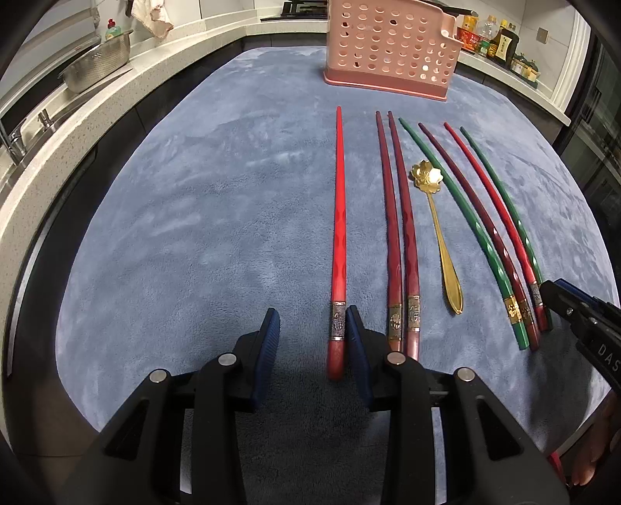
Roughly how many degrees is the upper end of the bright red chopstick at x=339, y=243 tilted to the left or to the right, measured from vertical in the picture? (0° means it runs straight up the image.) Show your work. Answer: Ends: upper x=338, y=106; lower x=334, y=380
Result: 1° to the right.
